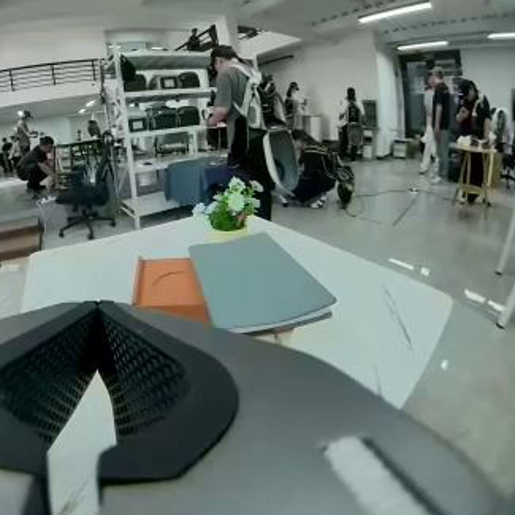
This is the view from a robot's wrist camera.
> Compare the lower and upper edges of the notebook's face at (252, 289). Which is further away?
upper
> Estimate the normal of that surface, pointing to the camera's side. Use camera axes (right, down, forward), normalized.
x=0.03, y=-0.87, z=-0.50
